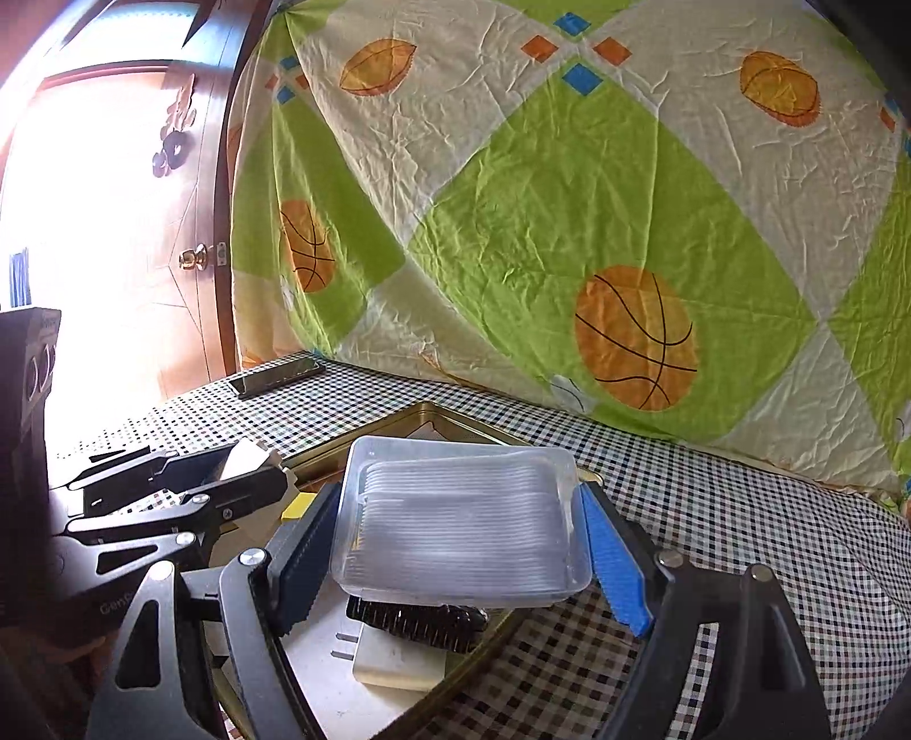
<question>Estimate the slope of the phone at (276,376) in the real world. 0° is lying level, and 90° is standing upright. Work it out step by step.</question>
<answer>Ends: left (231,391); right (323,362)
Axis, right to left (right, down, forward): [-0.65, 0.25, -0.72]
Up: [0.06, -0.93, -0.35]
Result: 1 deg</answer>
